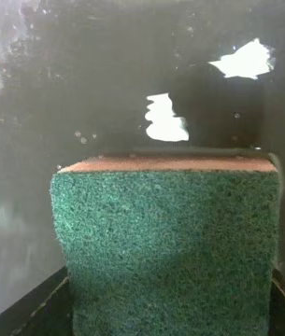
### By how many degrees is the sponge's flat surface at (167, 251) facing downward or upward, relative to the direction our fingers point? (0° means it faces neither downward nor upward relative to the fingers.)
14 degrees upward.

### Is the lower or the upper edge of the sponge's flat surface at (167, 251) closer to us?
The upper edge.

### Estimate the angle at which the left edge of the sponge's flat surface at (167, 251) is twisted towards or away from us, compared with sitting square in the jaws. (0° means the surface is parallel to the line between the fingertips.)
5 degrees away from us.

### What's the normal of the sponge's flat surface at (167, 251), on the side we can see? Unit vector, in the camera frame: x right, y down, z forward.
x=-0.18, y=0.19, z=-0.97

